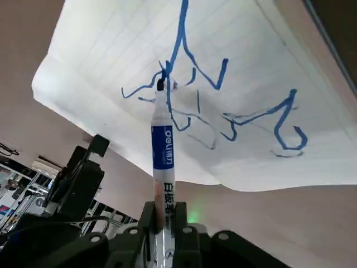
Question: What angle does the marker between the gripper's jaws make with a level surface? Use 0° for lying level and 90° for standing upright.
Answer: 49 degrees

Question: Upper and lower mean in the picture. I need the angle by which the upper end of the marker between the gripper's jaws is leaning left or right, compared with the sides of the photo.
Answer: 2 degrees left

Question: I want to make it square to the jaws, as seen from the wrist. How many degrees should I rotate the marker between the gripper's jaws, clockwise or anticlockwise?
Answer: Turn it 1 degree clockwise

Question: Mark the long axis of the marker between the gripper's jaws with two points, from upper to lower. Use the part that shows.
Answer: (160, 77) and (167, 267)

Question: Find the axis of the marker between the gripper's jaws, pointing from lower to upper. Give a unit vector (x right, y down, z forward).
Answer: (-0.03, -1.00, -0.06)

